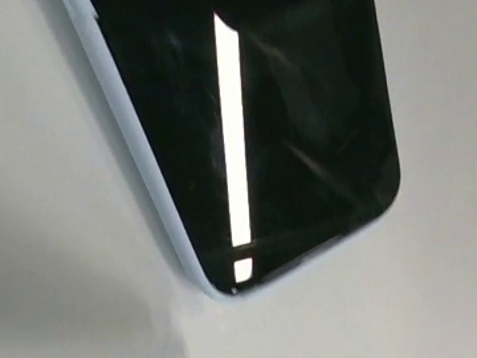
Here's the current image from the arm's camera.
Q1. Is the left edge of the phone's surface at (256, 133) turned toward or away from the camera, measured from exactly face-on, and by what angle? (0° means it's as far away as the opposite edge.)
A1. Toward the camera by 30°

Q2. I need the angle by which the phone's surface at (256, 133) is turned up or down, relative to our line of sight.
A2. Down by 4°

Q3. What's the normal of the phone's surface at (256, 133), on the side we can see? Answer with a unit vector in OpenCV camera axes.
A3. [0.48, 0.12, -0.87]

